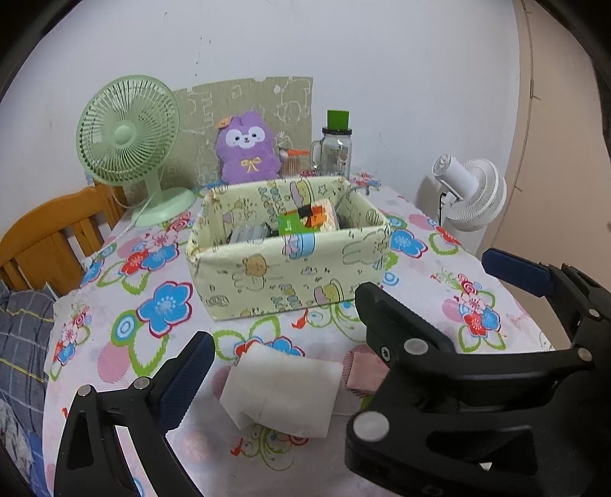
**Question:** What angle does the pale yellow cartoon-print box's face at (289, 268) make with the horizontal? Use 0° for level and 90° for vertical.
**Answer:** 89 degrees.

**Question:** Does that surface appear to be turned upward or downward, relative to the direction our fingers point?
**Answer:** Downward.

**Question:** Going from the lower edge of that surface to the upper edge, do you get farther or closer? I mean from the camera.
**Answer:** Closer.

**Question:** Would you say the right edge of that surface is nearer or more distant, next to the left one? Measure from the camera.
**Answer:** More distant.

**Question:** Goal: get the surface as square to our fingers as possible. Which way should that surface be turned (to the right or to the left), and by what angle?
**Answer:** Turn it 15 degrees to the left.

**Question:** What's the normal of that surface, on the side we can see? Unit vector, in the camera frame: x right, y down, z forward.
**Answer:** [0.23, 0.59, -0.77]

